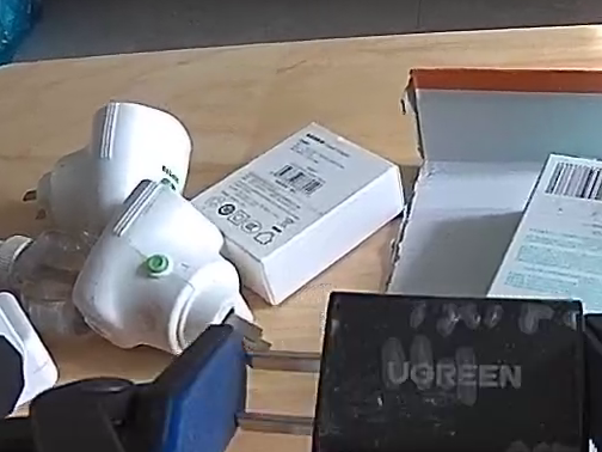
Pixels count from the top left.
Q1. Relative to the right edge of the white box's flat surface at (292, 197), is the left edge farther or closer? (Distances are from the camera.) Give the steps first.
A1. Normal (right, down, forward): [-0.20, -0.74, -0.64]
Result: Farther

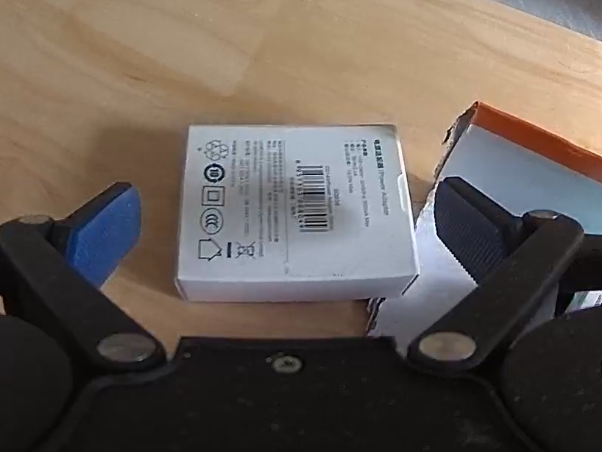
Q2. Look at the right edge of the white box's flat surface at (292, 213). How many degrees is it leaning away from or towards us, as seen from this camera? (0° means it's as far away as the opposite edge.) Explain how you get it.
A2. Normal (right, down, forward): [0.07, -0.39, -0.92]
Result: 4° away

